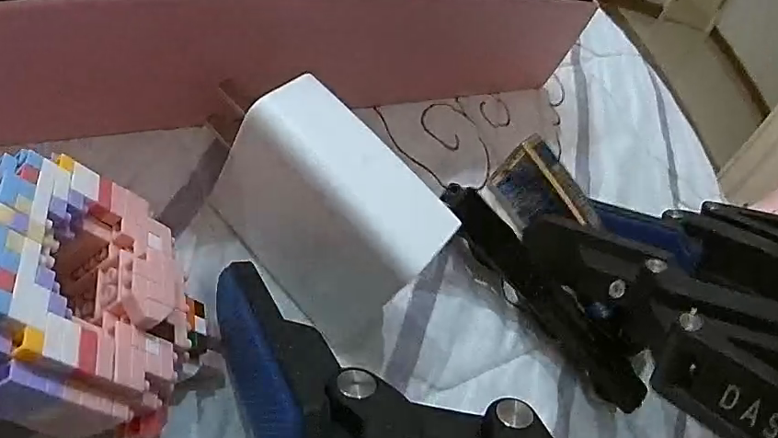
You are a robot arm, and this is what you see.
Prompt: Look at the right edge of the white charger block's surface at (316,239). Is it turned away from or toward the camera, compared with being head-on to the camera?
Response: Toward.

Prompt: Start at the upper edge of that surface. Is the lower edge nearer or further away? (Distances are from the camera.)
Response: Further away.

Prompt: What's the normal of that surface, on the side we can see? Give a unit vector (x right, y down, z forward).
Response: (-0.50, 0.47, -0.73)

